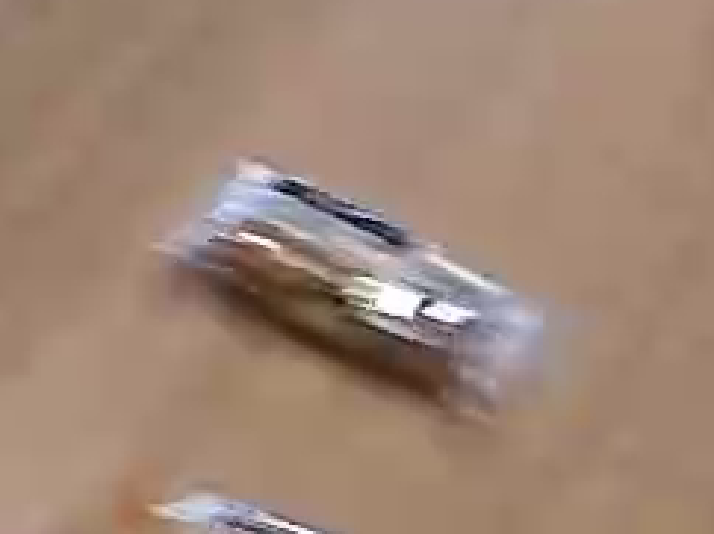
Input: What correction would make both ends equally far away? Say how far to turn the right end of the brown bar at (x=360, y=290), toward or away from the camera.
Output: Turn it away from the camera by 5 degrees.
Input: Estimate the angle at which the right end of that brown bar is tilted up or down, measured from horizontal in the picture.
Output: Down by 27 degrees.
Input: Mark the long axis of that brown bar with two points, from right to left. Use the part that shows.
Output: (x=528, y=377) and (x=190, y=204)
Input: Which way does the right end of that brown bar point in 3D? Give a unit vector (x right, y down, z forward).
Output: [0.90, 0.44, -0.09]
